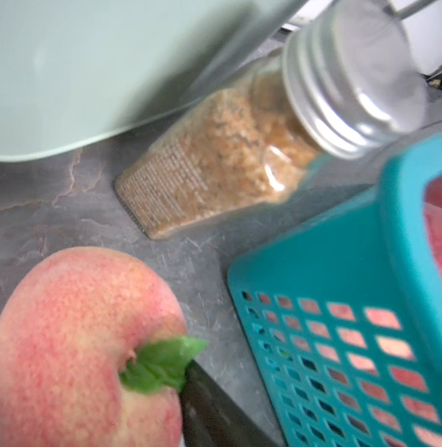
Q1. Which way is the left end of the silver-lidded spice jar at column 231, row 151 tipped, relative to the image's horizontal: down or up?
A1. down

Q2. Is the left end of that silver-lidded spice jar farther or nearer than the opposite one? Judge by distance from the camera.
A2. farther

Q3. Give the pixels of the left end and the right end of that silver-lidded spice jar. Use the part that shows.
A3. column 129, row 213 and column 413, row 40

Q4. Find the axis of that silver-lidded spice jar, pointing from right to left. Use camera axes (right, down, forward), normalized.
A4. [-0.76, 0.28, 0.58]

